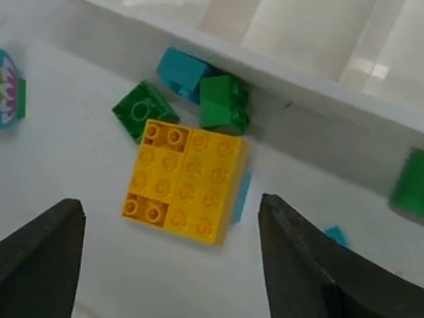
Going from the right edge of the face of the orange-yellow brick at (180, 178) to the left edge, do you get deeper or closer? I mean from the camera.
deeper
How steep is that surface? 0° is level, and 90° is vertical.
1 degree
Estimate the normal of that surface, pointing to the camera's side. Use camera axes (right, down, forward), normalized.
[-0.33, -0.18, -0.93]
